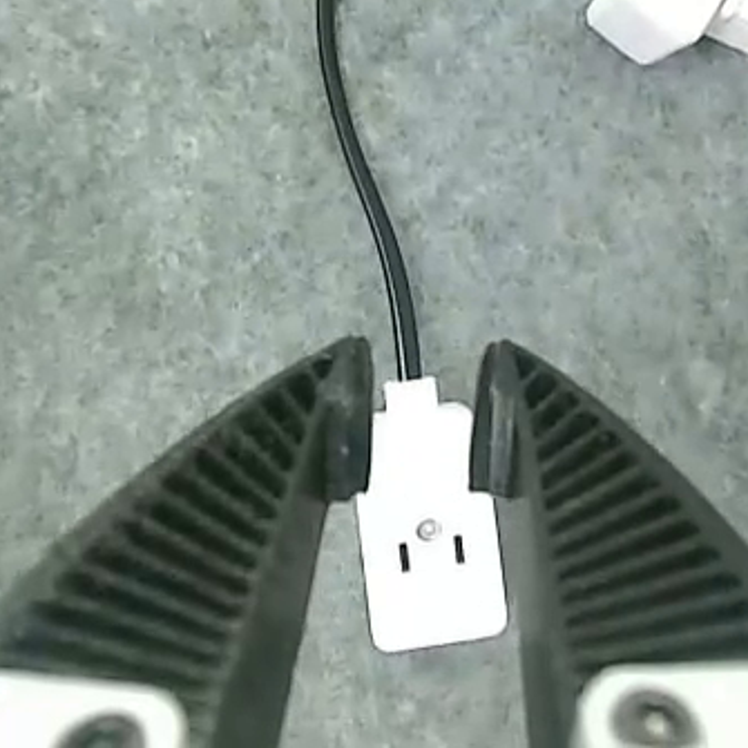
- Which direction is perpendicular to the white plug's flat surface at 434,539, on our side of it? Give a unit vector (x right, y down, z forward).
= (0.10, 0.06, -0.99)
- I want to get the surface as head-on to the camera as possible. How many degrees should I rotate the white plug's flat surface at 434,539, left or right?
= turn it 10 degrees left
